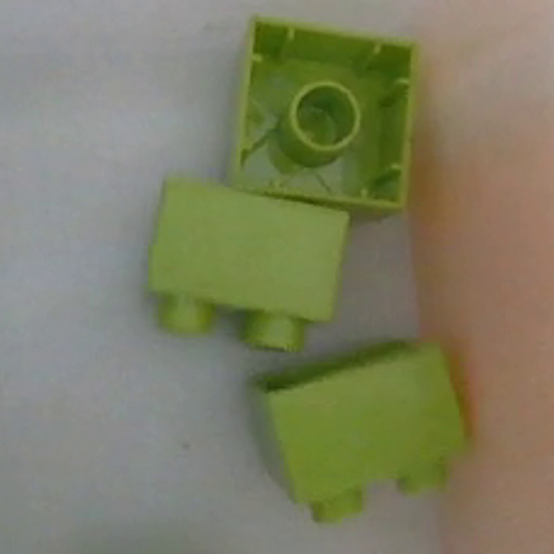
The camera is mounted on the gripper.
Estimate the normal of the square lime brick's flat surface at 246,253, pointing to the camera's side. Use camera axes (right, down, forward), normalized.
x=0.04, y=0.07, z=-1.00

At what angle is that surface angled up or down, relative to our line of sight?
2° down

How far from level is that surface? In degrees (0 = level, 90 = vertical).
9°

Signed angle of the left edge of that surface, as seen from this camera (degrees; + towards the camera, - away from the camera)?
1

